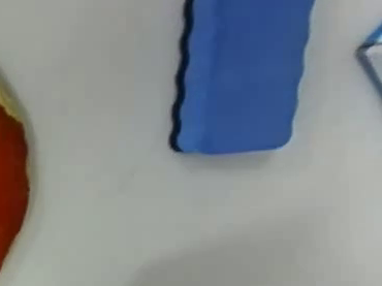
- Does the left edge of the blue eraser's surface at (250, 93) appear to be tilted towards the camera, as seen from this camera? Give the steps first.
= Normal (right, down, forward): x=0.58, y=0.06, z=-0.81
Result: Yes
